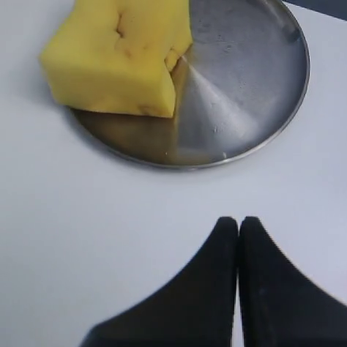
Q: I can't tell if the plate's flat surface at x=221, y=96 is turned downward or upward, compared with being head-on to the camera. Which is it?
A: up
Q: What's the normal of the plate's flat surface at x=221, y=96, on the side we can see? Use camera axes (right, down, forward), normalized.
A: (-0.08, -0.36, -0.93)
